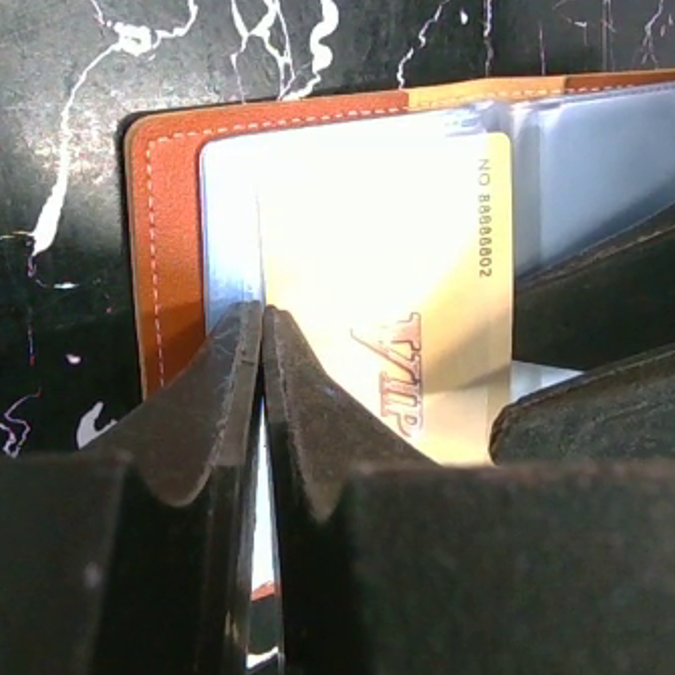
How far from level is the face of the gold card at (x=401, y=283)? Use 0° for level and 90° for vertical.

12 degrees

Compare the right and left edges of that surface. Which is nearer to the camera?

left

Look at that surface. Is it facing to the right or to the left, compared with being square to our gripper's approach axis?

right

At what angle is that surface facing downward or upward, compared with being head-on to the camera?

17 degrees down

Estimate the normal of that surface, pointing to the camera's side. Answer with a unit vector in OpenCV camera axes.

(0.41, 0.31, -0.86)

